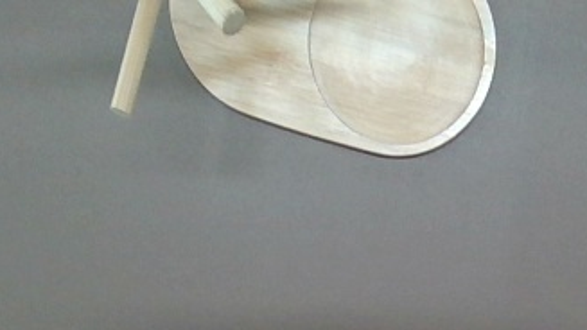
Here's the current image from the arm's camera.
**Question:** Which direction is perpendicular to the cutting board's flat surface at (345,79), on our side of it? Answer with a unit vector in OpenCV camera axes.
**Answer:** [-0.12, -0.03, -0.99]

